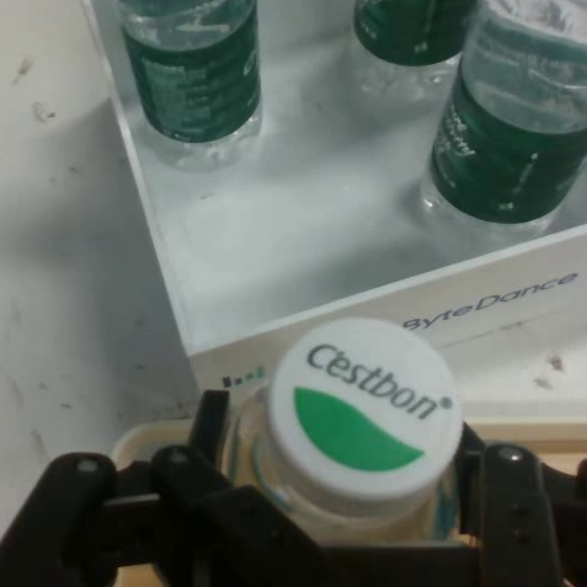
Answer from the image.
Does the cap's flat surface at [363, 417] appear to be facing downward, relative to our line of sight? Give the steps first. Normal (right, down, forward): (0.04, -0.64, -0.76)
Result: nope
